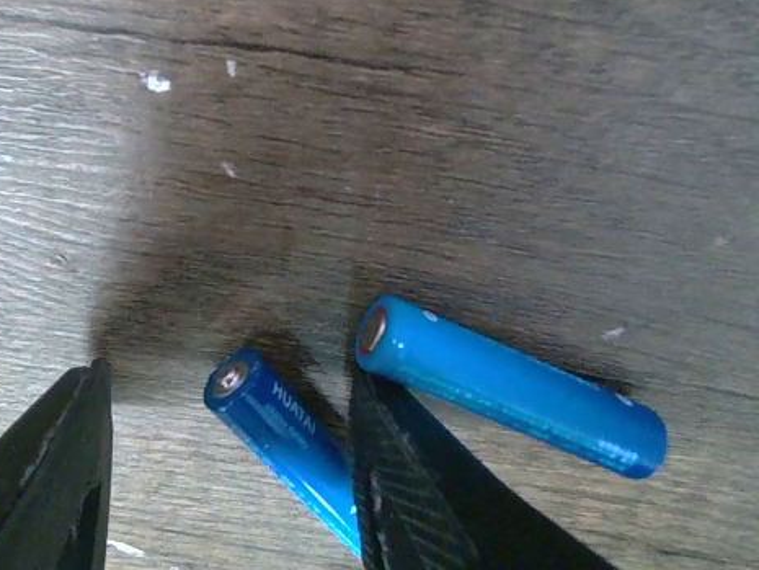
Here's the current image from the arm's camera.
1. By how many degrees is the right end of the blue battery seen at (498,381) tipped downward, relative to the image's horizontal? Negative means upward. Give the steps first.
Ends: right (666,455); left (361,321)
Result: 24
